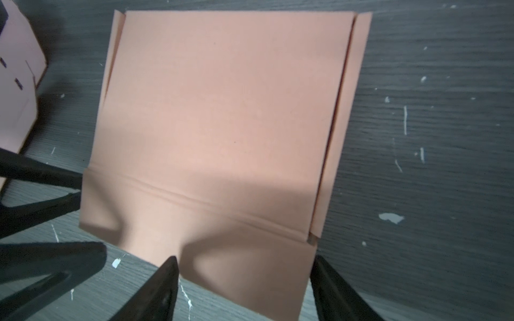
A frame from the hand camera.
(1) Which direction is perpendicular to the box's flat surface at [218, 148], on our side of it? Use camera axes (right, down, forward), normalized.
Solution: (-0.21, -0.07, -0.97)
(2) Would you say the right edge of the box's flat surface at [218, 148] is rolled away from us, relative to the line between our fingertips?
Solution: no
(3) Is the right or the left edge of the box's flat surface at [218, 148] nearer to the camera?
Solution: right
